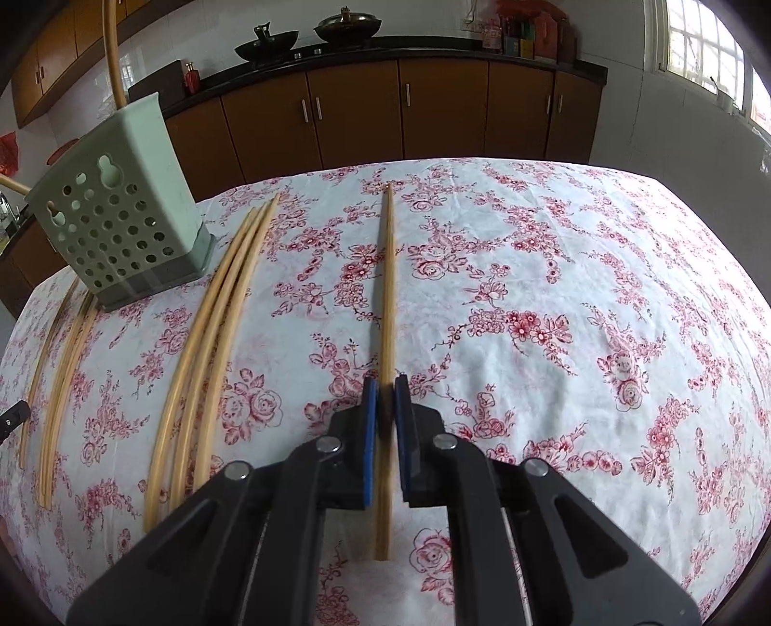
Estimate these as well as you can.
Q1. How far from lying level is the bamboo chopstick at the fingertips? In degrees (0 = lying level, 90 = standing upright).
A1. 1°

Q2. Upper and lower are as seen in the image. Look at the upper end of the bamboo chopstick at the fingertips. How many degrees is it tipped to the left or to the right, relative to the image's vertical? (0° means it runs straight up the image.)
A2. 1° to the right

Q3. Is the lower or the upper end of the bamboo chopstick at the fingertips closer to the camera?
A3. the lower end

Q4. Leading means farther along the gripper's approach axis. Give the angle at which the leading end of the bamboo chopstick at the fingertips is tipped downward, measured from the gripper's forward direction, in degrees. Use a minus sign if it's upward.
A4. -35

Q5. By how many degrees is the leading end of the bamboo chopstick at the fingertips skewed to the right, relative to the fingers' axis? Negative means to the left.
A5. 2

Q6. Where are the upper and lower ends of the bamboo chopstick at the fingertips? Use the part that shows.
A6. (391, 183) and (381, 560)

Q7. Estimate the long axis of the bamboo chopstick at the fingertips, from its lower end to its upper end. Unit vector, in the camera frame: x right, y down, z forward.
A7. x=0.02, y=-0.76, z=0.65

